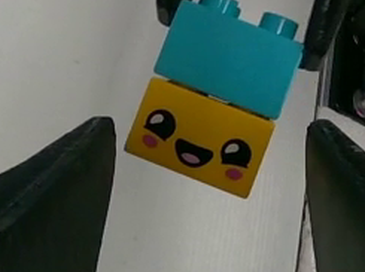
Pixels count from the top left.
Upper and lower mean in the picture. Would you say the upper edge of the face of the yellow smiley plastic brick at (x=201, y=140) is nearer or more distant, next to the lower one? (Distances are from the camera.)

nearer

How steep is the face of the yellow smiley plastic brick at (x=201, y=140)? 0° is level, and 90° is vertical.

44 degrees

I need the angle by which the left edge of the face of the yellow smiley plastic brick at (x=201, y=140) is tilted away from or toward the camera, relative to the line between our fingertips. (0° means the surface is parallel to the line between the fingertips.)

away by 3 degrees

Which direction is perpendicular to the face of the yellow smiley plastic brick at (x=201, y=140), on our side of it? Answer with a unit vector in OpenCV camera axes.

x=-0.13, y=0.15, z=-0.98

